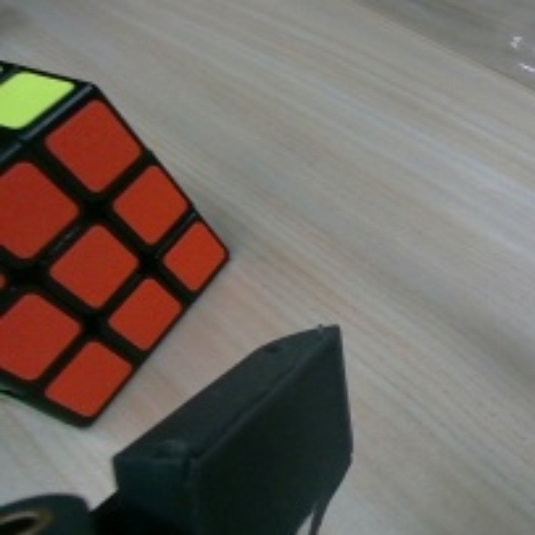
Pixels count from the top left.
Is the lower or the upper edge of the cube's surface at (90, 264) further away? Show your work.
Normal (right, down, forward): x=0.76, y=0.22, z=-0.61
Result: Lower
